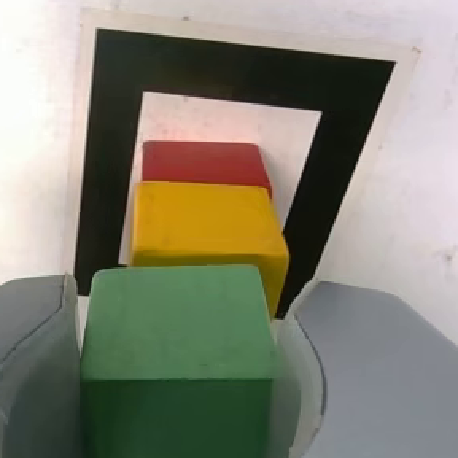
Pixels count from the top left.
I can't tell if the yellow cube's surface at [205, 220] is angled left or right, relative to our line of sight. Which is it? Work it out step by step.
Normal (right, down, forward): [0.12, -0.85, -0.51]
Result: right
